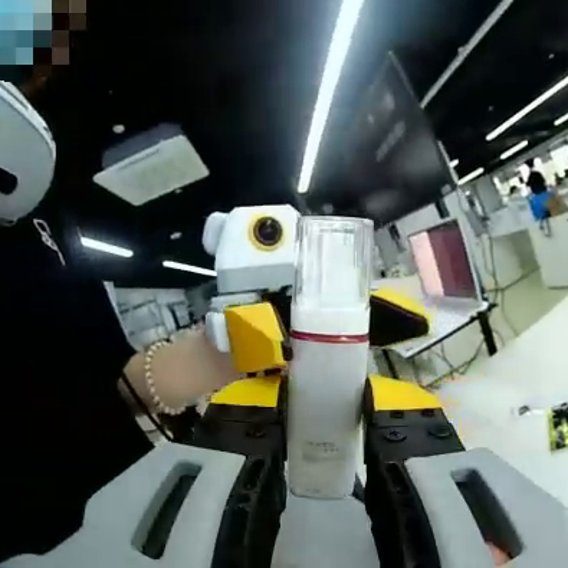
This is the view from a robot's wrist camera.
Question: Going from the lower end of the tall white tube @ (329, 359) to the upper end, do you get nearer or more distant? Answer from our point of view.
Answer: nearer

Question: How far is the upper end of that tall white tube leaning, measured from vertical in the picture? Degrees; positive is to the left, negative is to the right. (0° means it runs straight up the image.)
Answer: -4

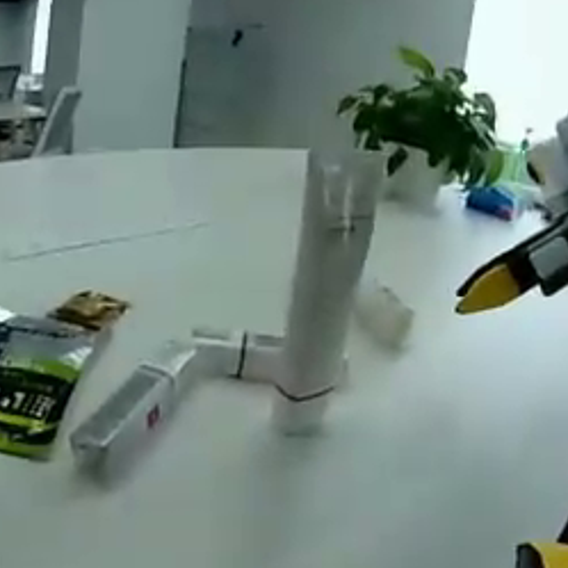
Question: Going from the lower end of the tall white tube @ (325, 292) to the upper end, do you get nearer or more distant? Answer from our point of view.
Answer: nearer

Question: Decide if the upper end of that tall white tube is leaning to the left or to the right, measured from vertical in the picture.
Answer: right

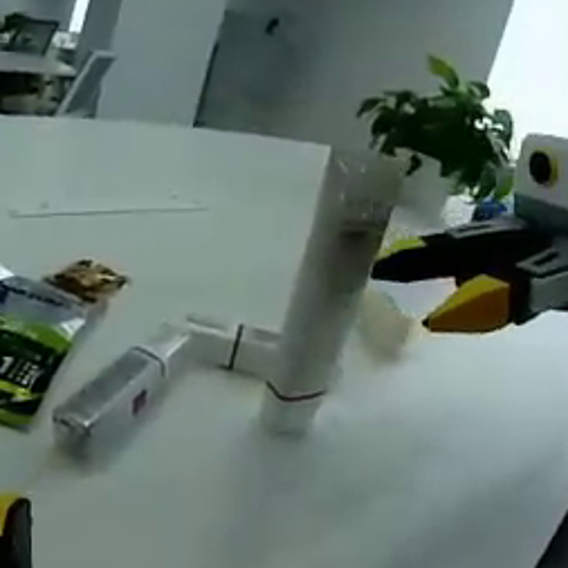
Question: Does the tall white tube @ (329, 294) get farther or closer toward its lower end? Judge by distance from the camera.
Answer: farther

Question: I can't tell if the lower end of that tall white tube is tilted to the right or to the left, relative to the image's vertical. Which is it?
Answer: left

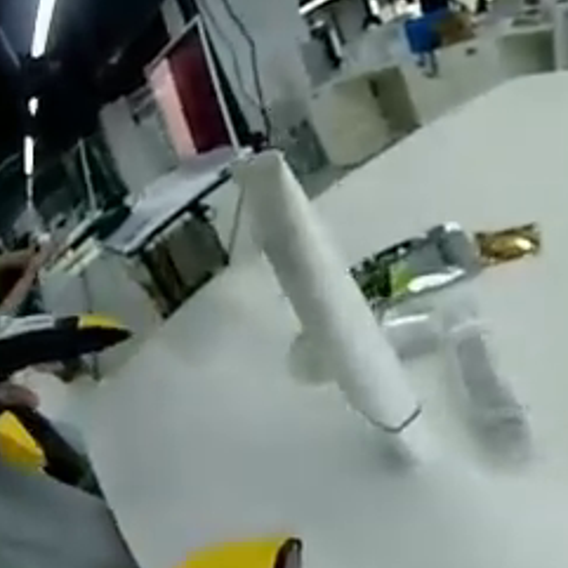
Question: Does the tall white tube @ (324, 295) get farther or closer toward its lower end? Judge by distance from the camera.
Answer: farther

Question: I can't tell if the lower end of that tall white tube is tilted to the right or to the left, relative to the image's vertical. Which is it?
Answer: right

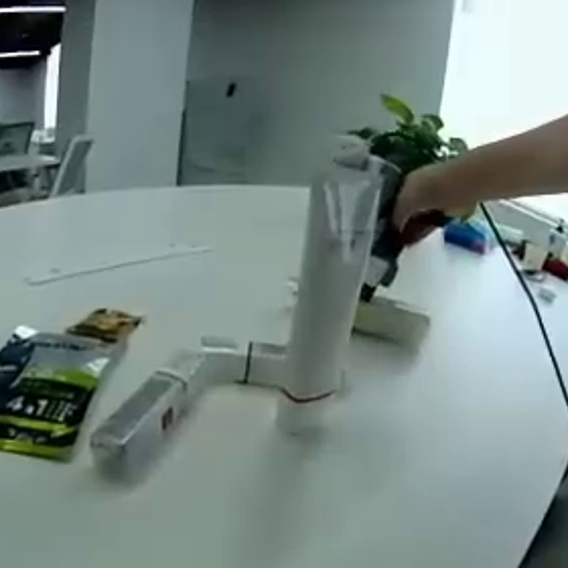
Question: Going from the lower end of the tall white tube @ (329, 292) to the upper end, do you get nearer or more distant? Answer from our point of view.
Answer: nearer

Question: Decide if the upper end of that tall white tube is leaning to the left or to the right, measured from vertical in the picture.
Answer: right

